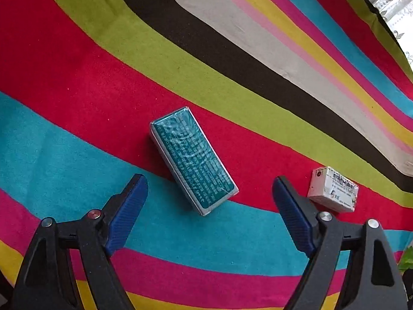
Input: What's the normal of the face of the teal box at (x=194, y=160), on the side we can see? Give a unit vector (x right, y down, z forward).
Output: [0.28, -0.11, -0.95]
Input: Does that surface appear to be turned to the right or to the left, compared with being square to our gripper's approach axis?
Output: To the right
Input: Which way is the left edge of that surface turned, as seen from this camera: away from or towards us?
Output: Towards us
